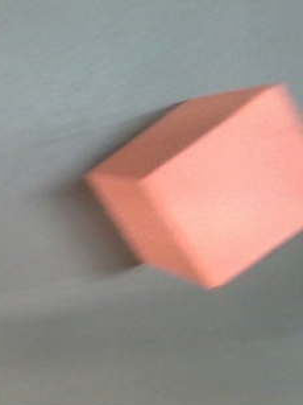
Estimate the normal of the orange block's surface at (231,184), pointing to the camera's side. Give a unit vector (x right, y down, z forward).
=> (0.46, 0.08, -0.89)
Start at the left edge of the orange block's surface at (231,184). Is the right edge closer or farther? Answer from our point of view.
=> farther
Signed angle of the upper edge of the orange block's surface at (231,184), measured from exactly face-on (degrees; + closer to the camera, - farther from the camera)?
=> 4
